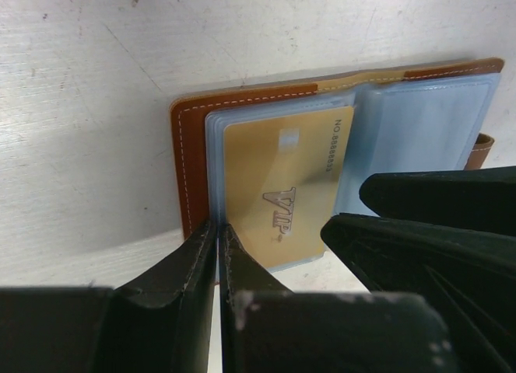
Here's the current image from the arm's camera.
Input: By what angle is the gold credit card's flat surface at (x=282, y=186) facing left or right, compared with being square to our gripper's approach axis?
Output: Right by 18°
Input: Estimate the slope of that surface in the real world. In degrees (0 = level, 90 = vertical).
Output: 3°
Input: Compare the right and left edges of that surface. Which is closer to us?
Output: The left edge
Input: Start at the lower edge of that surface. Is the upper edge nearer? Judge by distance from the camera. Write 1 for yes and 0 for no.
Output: 1
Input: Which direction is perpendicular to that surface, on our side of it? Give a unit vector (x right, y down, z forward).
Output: (0.36, 0.51, -0.78)
